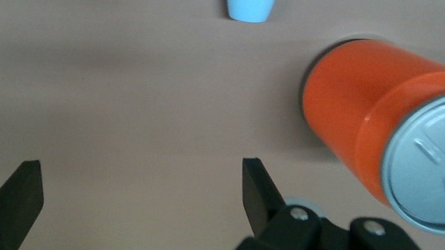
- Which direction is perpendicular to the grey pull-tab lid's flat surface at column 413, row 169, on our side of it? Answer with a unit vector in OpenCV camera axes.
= (0.15, 0.44, -0.89)
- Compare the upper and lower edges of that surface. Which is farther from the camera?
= the lower edge
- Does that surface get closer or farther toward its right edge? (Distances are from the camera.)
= farther
